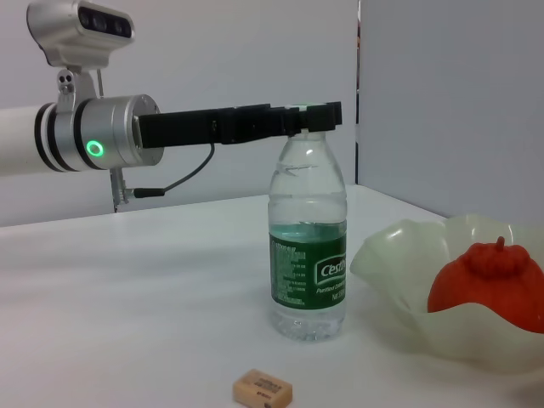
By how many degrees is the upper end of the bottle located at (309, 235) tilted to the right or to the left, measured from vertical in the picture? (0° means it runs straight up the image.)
0°

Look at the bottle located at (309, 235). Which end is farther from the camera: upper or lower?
Lower

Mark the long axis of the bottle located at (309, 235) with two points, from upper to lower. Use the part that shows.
(308, 132) and (309, 341)

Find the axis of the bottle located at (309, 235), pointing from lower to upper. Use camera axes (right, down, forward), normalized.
x=-0.02, y=-0.99, z=-0.16

